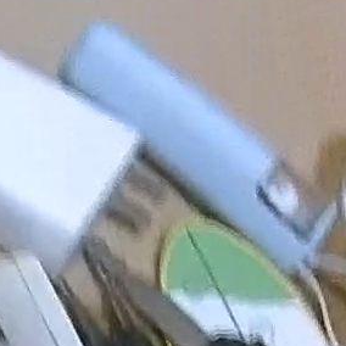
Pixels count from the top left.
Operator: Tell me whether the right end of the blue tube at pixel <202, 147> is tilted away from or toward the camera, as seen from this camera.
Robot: toward
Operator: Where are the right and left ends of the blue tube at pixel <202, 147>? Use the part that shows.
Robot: <317, 262> and <77, 39>
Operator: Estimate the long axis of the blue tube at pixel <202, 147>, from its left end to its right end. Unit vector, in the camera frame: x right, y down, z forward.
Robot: [0.74, 0.65, -0.15]
